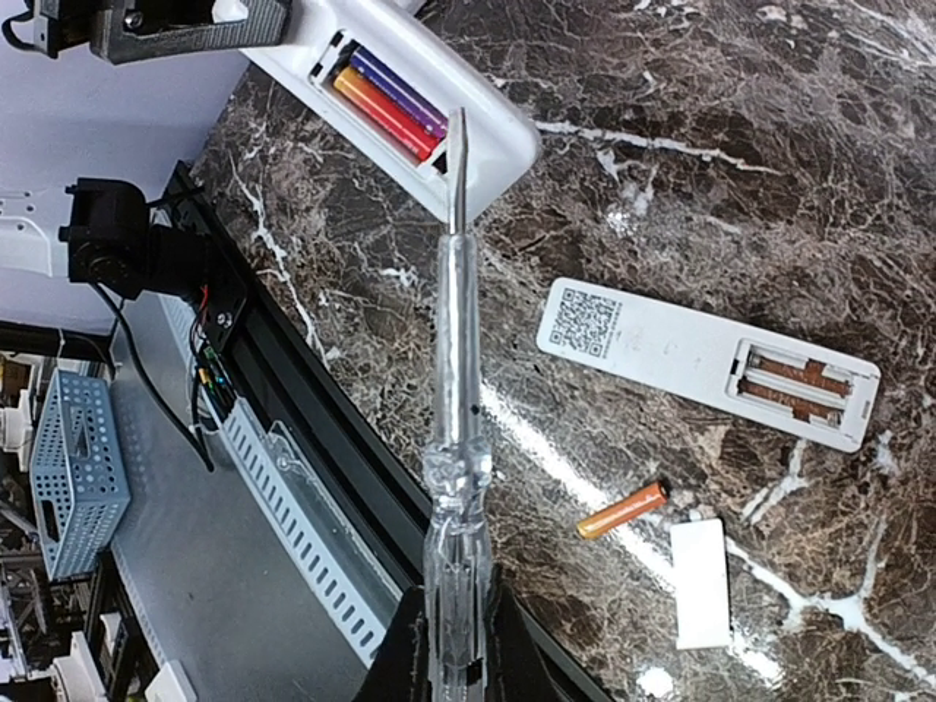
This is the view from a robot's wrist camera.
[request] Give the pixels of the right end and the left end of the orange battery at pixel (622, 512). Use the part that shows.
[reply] (665, 490) and (579, 533)
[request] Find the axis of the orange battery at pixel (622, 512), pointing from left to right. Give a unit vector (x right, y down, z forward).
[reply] [0.74, -0.54, -0.40]
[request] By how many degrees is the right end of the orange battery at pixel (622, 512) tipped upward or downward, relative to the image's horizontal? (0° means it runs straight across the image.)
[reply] up by 27°
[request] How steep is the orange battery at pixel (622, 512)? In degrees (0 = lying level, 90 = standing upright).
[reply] 0°
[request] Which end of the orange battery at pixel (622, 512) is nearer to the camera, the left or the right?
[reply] right
